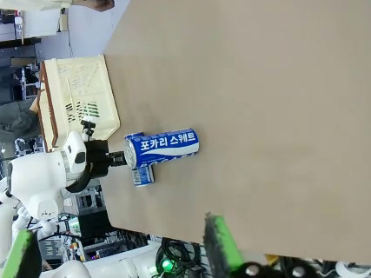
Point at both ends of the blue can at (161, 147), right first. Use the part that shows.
(198, 140) and (124, 154)
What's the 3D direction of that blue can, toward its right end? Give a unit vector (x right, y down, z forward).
x=0.91, y=-0.17, z=0.38
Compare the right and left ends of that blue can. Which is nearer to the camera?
the left end
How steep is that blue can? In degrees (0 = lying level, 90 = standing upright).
81 deg
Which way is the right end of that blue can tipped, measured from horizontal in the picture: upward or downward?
upward
